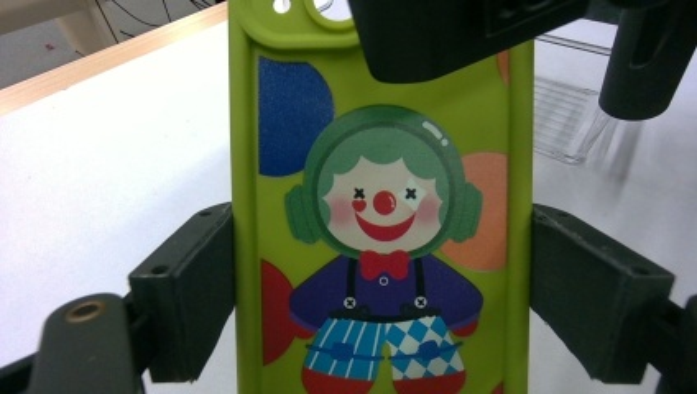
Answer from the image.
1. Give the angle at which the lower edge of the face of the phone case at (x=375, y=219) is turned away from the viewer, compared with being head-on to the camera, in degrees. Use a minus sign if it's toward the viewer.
7
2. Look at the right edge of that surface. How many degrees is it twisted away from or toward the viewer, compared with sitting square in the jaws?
1 degree toward the viewer
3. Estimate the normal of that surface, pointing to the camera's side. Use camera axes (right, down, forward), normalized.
x=-0.01, y=0.07, z=-1.00
